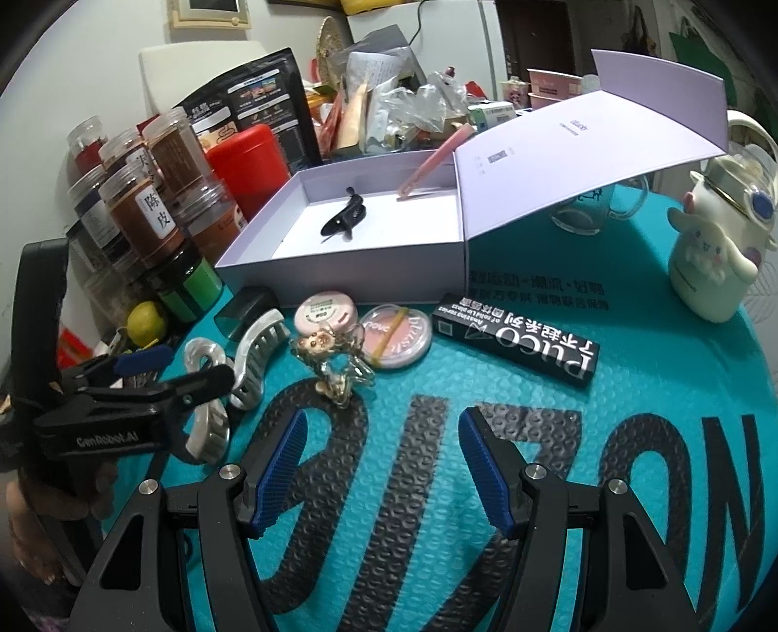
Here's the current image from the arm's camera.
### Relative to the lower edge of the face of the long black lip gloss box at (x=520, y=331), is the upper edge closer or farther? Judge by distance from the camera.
farther

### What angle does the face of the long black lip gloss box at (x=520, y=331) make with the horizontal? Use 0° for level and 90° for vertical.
2°

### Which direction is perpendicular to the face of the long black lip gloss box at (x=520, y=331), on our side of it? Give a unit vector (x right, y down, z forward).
x=-0.20, y=-0.68, z=-0.70

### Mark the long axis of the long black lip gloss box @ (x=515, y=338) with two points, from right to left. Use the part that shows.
(x=595, y=370) and (x=434, y=308)

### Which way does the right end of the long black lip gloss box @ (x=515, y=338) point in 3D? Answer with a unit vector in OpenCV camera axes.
x=0.79, y=0.31, z=-0.53

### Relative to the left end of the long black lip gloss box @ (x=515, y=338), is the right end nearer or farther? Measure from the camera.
nearer

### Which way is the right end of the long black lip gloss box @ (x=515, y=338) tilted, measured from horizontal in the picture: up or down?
down

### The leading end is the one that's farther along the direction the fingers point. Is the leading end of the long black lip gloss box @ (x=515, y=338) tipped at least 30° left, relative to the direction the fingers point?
yes

